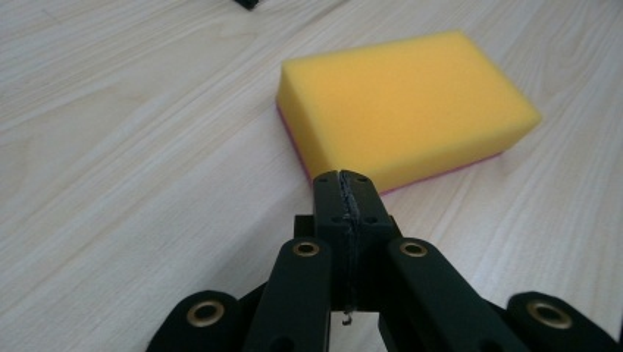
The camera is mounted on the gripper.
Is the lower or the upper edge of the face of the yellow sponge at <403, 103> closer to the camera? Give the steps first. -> Normal (right, down, forward): (0.12, -0.47, -0.88)
Result: The lower edge.
